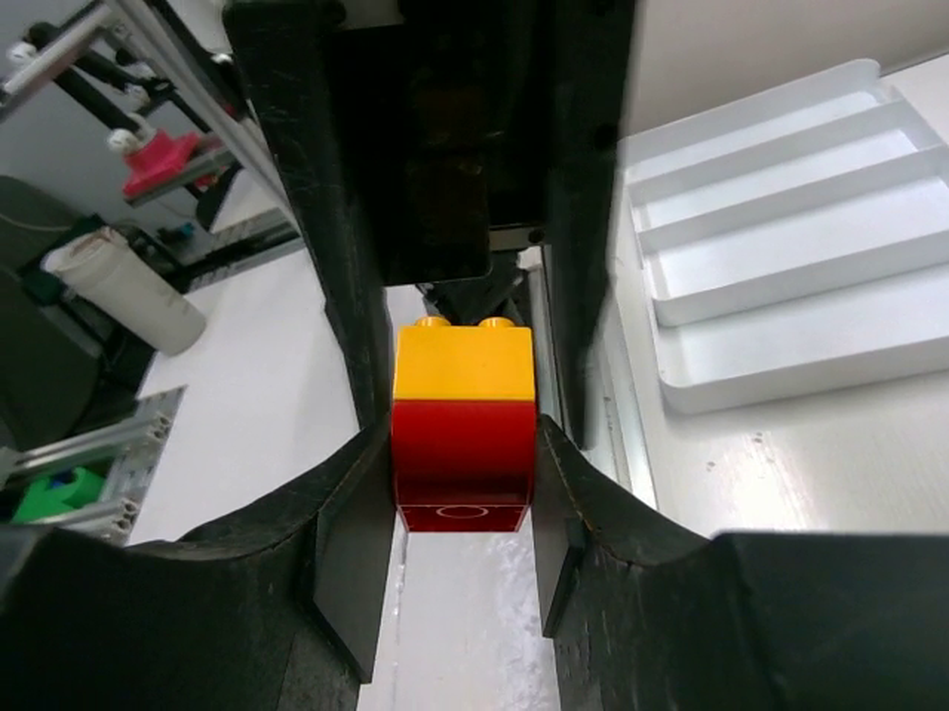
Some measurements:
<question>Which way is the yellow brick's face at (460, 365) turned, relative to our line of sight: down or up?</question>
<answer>up</answer>
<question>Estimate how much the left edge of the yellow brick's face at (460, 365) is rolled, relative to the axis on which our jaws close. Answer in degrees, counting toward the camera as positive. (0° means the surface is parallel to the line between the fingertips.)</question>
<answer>2</answer>
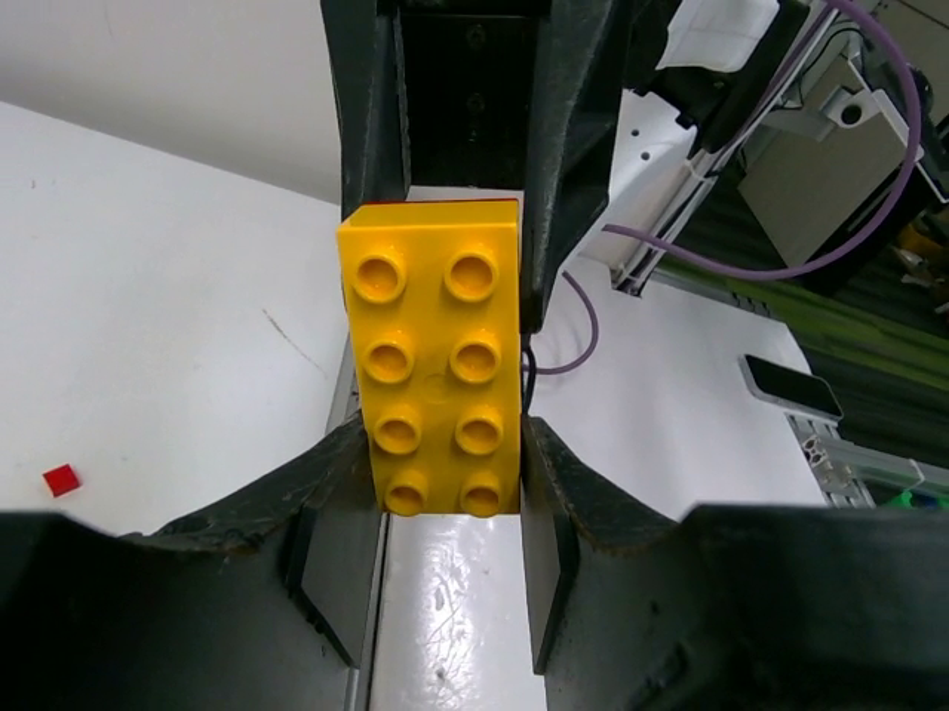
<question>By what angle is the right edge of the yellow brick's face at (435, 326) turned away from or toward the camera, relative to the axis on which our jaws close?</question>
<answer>toward the camera by 1°</answer>
